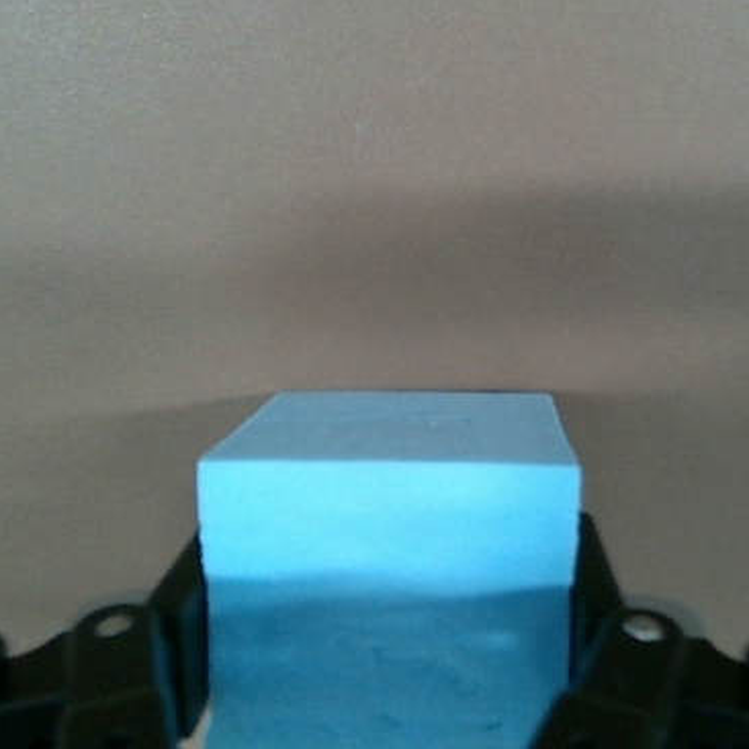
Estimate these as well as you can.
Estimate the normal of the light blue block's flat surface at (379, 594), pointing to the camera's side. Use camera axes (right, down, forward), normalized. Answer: x=-0.06, y=0.17, z=-0.98
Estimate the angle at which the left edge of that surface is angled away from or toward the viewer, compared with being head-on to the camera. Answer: Away from the viewer by 3 degrees.
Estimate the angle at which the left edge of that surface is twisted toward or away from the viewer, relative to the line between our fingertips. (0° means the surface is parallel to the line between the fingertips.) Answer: Toward the viewer by 2 degrees.
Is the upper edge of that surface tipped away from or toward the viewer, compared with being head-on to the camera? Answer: Toward the viewer.
